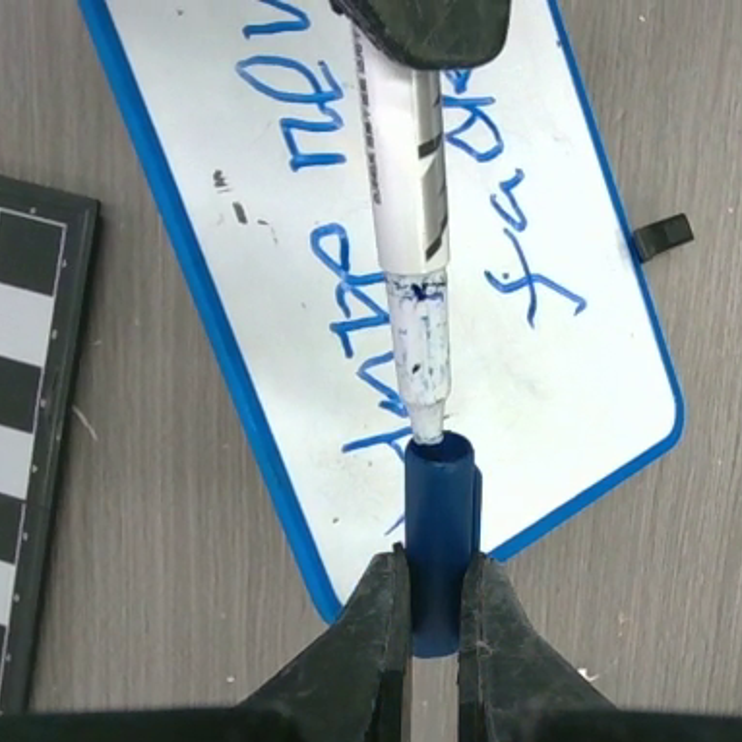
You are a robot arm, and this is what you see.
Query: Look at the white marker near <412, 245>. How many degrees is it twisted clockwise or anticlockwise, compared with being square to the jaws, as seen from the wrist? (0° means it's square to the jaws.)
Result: 4 degrees anticlockwise.
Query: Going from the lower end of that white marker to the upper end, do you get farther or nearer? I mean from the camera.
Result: Nearer.
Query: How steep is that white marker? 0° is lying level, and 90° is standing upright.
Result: 27 degrees.
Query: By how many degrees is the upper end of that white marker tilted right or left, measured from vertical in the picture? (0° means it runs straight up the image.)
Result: 5 degrees left.
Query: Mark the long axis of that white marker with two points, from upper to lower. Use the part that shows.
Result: <392, 24> and <430, 443>
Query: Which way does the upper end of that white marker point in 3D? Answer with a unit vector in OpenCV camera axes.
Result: x=-0.11, y=-0.86, z=-0.49
